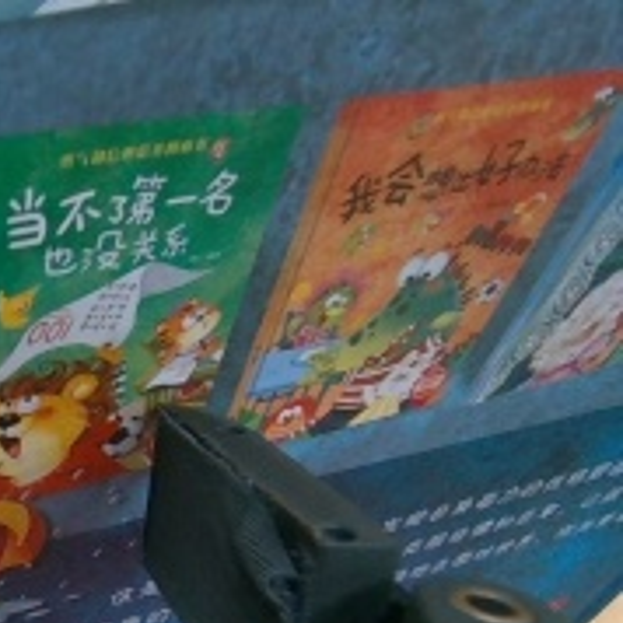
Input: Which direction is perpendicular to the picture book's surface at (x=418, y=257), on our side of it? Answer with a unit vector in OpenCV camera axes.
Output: (0.63, 0.48, -0.61)
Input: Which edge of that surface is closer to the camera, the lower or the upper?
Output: the upper edge
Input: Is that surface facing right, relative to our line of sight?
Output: yes
